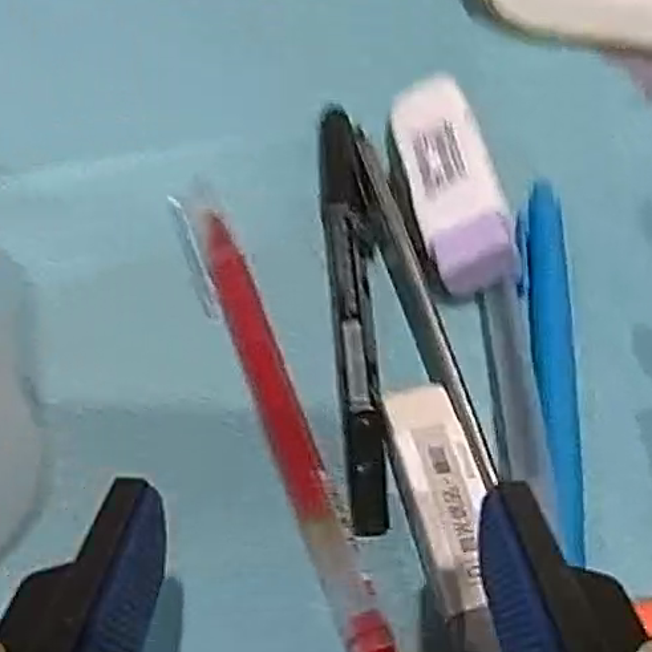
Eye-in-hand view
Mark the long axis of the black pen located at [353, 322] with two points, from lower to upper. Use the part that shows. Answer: [372, 536] and [332, 107]
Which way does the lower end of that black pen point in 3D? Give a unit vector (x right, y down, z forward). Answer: (0.06, 0.82, -0.58)
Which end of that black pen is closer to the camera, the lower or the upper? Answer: Lower.
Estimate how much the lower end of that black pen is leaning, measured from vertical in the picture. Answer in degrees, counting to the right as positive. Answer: 5
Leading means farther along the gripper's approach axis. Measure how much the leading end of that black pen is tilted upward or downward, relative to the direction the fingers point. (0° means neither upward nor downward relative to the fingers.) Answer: 37 degrees up.
